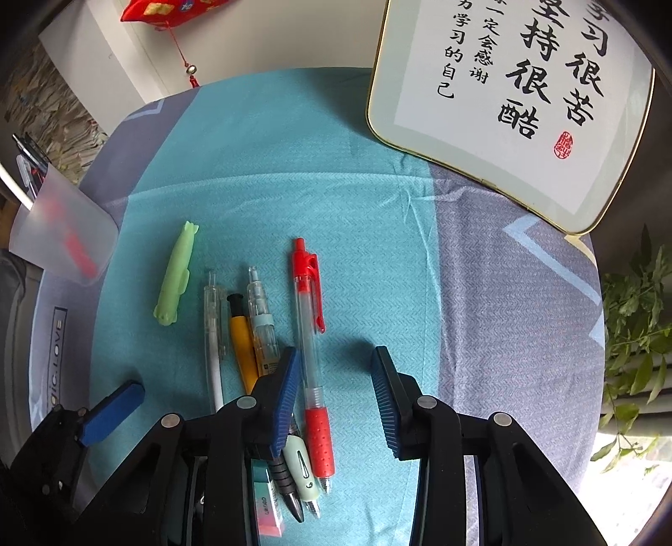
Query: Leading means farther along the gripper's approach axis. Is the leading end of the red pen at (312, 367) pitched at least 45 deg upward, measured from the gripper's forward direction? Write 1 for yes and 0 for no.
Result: 1
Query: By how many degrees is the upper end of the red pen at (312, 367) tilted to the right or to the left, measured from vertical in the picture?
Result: 5 deg to the left.
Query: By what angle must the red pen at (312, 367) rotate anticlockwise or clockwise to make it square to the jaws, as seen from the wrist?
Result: Turn it 6 deg clockwise.
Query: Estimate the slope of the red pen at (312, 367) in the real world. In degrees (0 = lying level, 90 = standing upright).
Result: 2 deg.
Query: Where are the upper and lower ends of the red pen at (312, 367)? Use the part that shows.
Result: (304, 238) and (325, 493)
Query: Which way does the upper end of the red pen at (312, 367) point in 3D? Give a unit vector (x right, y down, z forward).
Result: [-0.09, -0.92, 0.37]
